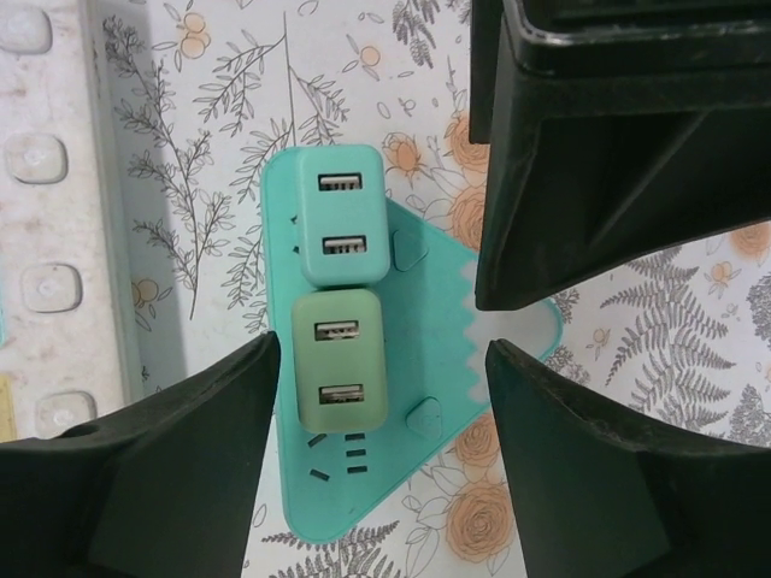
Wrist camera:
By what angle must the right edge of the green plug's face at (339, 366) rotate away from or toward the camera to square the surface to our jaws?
turn it 6° toward the camera
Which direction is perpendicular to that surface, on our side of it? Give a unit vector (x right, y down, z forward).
[0.09, 0.01, -1.00]
